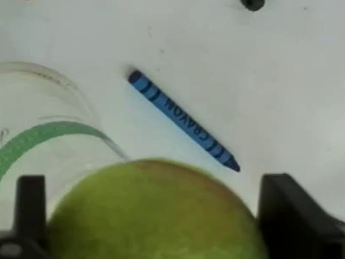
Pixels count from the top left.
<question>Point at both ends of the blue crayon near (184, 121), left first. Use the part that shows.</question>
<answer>(131, 73) and (238, 171)</answer>
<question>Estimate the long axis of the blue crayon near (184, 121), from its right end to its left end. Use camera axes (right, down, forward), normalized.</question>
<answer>x=-0.63, y=-0.58, z=-0.51</answer>
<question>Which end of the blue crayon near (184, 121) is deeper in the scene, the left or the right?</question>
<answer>the right end</answer>
